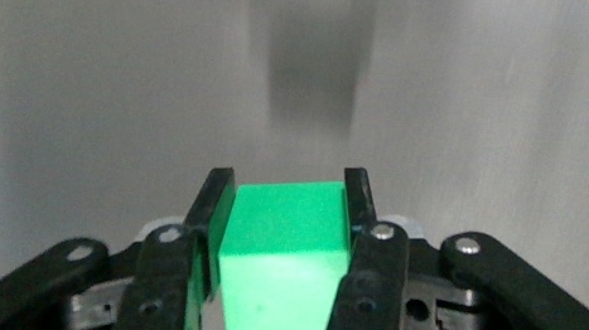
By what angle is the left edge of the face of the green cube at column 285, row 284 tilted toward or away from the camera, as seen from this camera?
4° away from the camera.
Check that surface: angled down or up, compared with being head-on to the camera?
Down.
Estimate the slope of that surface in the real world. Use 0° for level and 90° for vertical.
14°.
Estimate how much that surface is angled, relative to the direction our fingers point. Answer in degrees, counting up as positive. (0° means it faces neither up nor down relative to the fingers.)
-5
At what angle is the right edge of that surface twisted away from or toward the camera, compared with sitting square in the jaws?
1° away from the camera.
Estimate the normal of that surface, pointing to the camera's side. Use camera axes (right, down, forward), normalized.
x=-0.04, y=0.43, z=-0.90
